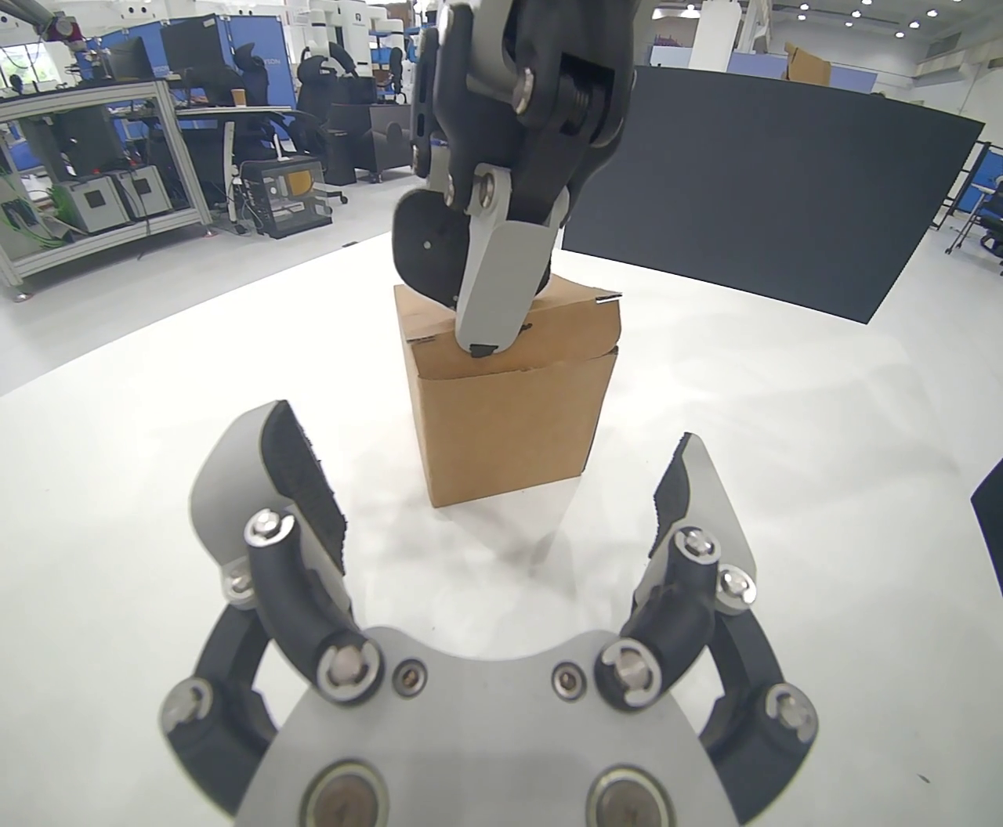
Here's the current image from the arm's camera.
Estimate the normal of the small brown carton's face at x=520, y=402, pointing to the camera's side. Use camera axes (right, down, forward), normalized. [0.27, 0.59, -0.76]
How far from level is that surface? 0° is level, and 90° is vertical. 86°
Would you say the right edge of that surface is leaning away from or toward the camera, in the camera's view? away
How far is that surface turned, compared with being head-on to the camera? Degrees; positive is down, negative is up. 37
